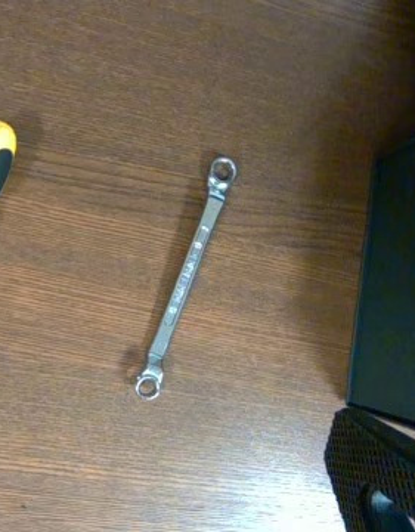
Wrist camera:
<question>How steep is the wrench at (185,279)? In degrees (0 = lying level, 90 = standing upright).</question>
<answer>4°</answer>
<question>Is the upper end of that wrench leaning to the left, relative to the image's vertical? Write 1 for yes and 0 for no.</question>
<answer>0</answer>
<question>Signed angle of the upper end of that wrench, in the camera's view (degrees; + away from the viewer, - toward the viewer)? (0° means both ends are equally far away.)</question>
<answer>5</answer>
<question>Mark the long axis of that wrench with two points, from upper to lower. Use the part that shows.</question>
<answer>(231,158) and (140,397)</answer>
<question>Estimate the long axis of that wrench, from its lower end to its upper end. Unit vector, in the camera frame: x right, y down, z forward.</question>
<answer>x=0.34, y=-0.93, z=0.13</answer>
